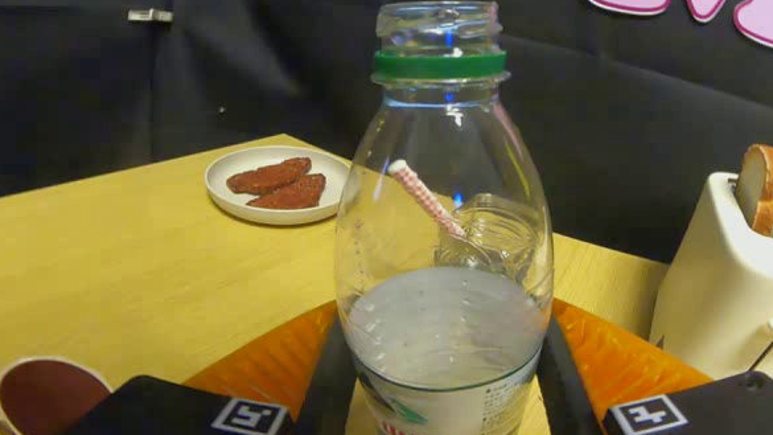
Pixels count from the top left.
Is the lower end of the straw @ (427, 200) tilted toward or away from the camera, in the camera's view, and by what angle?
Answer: 5° away
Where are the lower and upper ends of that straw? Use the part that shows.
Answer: (462, 238) and (392, 162)
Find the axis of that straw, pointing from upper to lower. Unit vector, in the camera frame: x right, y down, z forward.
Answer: [0.62, 0.79, 0.07]
